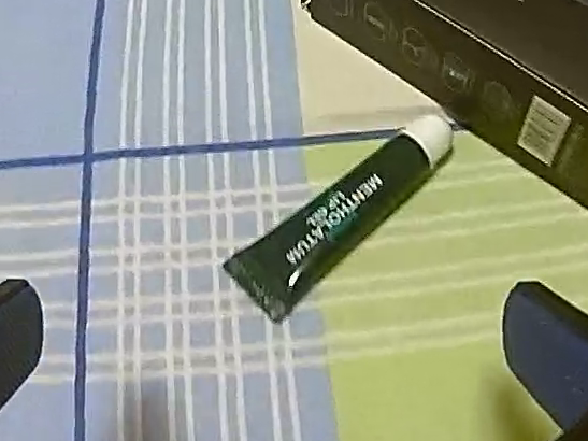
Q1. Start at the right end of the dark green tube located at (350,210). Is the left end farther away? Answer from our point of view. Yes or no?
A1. no

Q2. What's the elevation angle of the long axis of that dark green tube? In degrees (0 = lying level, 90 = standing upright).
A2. 3 degrees

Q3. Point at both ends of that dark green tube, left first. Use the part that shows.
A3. (247,299) and (452,120)

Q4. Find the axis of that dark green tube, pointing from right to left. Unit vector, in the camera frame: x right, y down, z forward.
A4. [-0.74, 0.63, -0.22]

